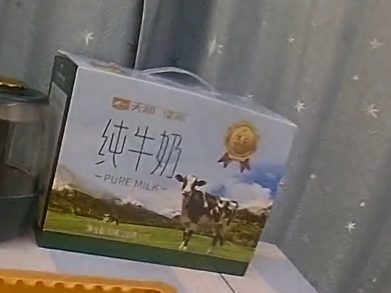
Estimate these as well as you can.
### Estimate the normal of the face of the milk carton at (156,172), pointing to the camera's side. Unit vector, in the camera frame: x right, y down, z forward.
x=0.40, y=0.26, z=-0.88

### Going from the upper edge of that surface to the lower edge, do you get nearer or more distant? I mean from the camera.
more distant

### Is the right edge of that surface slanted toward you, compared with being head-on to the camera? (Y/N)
N

